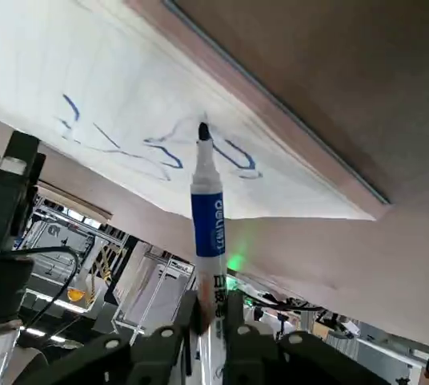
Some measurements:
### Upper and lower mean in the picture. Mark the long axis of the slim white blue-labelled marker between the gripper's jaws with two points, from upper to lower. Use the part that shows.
[203, 123] and [216, 384]

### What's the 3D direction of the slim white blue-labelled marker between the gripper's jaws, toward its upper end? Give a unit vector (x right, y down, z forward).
(-0.05, -0.98, -0.18)

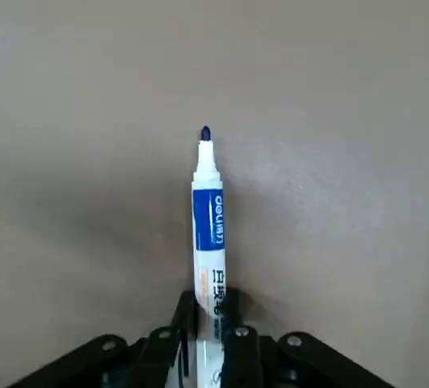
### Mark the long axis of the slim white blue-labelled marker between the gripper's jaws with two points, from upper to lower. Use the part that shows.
[206, 126] and [212, 387]

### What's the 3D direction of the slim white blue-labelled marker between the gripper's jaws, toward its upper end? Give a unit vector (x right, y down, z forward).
(-0.02, -1.00, 0.03)

